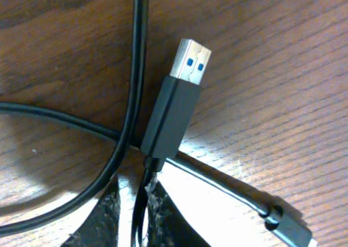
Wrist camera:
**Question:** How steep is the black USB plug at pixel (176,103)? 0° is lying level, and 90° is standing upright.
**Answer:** 8 deg.

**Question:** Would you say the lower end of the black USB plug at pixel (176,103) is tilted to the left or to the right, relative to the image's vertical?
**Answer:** Left.

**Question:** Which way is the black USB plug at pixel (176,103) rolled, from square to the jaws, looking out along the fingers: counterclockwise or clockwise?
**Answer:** CW.

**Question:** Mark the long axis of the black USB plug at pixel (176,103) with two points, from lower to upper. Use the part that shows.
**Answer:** (154,158) and (200,42)

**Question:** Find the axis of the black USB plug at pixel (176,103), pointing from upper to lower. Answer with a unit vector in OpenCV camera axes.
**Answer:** x=-0.37, y=0.92, z=0.11

